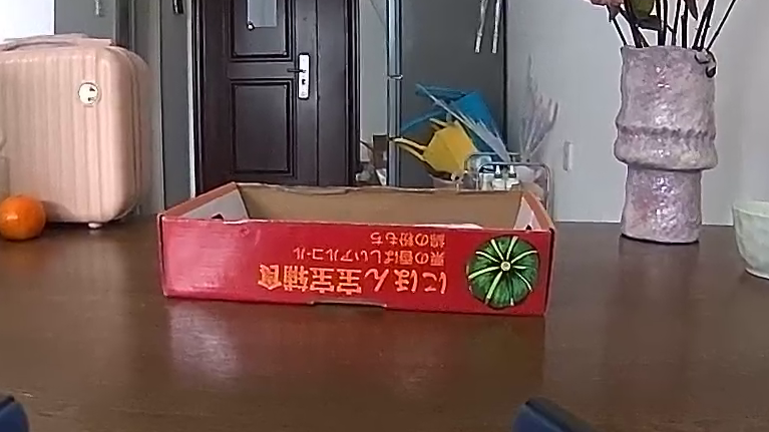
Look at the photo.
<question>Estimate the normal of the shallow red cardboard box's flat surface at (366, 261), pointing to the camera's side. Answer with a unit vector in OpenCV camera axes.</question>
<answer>(-0.08, 0.20, -0.98)</answer>
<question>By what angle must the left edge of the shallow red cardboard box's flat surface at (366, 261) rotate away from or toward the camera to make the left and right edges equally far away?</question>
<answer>Turn it 6 degrees toward the camera</answer>
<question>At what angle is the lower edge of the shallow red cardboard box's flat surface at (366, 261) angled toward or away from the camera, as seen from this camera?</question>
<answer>15 degrees away</answer>
